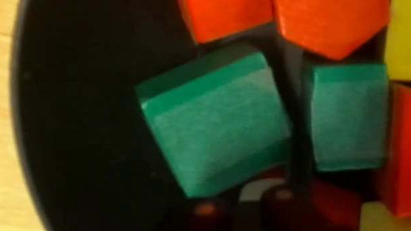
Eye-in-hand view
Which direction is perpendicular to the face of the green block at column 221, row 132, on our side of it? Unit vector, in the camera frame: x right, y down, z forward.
[0.15, 0.22, -0.96]
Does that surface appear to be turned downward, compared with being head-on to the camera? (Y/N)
Y
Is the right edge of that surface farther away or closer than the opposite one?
farther away
